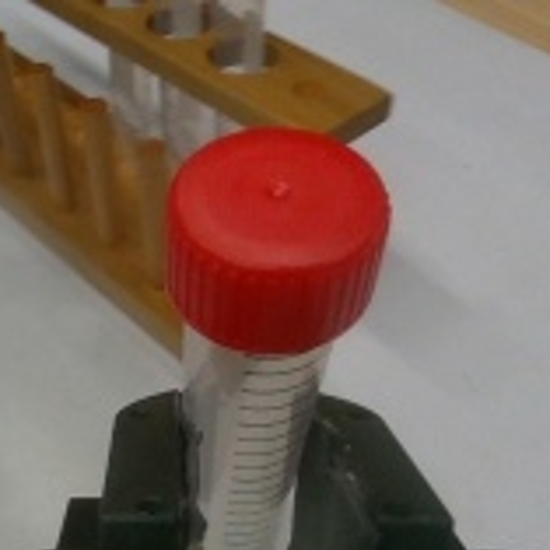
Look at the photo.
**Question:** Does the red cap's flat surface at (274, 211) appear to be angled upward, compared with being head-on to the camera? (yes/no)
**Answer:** Yes.

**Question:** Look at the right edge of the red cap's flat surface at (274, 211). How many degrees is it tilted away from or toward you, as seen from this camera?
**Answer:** Away by 6 degrees.

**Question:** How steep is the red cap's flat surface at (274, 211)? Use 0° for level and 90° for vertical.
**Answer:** 7 degrees.

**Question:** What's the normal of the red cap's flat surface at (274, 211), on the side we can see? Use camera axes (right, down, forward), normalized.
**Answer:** (0.08, -0.64, -0.76)

